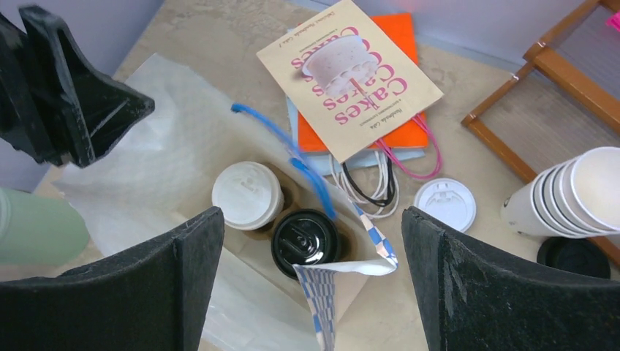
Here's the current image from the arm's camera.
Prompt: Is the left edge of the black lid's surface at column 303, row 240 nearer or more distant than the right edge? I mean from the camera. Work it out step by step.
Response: Normal (right, down, forward): [-0.14, -0.48, -0.87]
Result: More distant.

